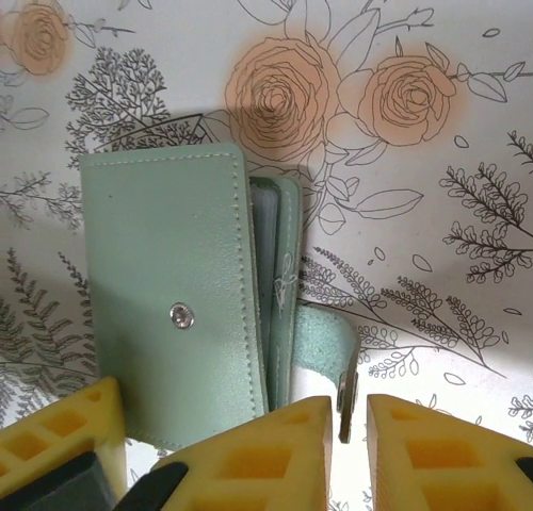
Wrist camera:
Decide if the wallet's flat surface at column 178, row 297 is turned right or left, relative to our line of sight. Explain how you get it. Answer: Normal (right, down, forward): x=-0.54, y=0.17, z=-0.82
Result: left
